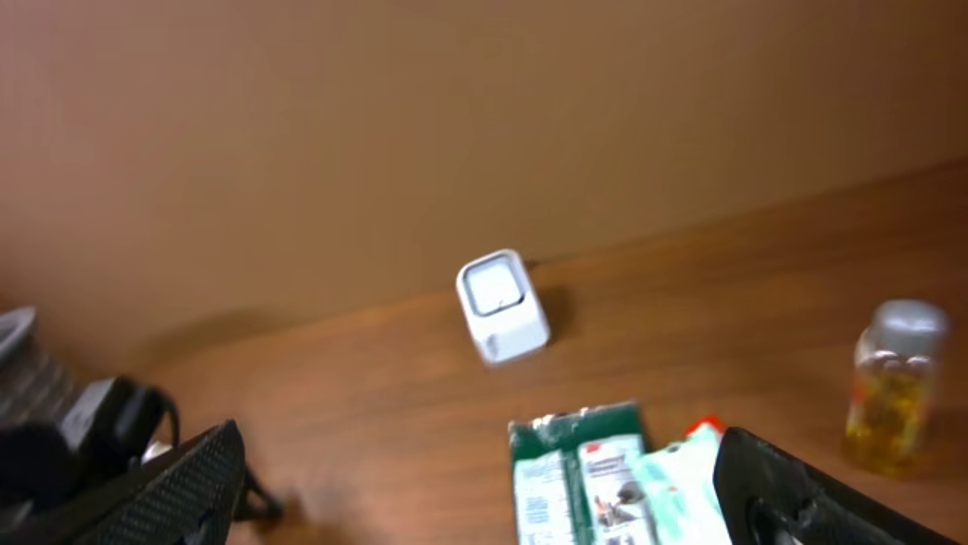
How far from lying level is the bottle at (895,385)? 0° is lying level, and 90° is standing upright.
84°
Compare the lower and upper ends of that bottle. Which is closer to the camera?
the upper end
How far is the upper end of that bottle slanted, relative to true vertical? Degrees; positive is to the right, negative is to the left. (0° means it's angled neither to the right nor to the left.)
-1
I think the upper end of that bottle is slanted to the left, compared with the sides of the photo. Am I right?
no
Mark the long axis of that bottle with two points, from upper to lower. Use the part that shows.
(911,299) and (879,473)
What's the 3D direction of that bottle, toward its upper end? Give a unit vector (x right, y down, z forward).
x=-0.30, y=-0.81, z=-0.51
